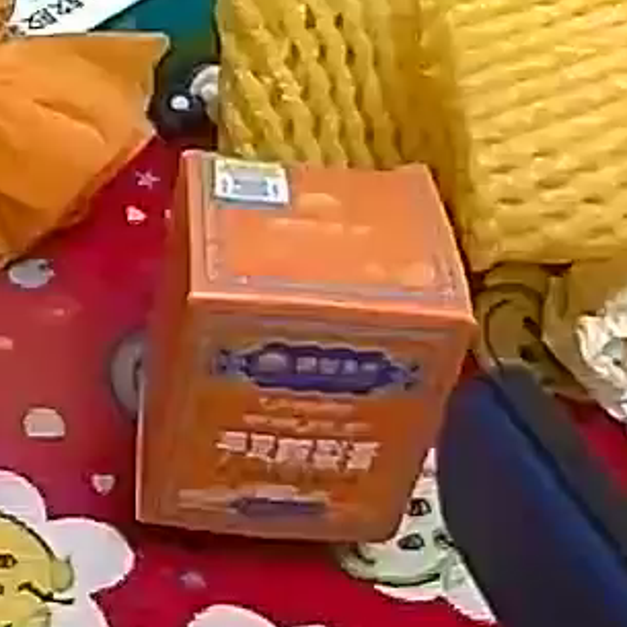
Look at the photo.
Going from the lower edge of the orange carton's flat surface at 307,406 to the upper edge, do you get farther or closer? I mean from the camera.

Closer

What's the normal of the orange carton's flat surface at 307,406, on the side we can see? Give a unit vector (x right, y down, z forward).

[0.11, 0.55, -0.83]

